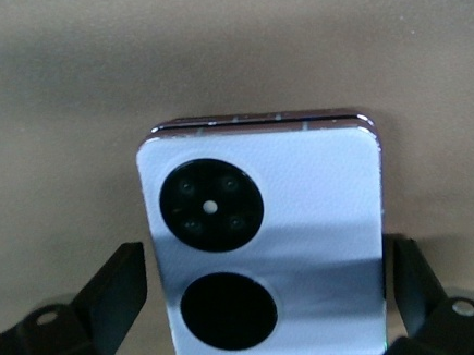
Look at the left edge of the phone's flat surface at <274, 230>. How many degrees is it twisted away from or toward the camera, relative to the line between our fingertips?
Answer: Away by 1°
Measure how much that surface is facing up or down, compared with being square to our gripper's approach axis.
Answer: Down by 8°
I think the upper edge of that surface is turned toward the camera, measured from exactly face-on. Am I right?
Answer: Yes
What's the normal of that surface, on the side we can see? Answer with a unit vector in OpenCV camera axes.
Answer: [-0.14, 0.44, -0.89]
